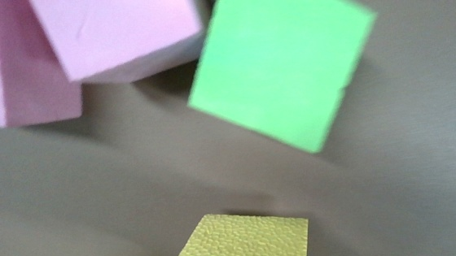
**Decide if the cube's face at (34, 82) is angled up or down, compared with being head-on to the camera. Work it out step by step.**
Normal (right, down, forward): (0.98, 0.18, -0.12)
Result: down

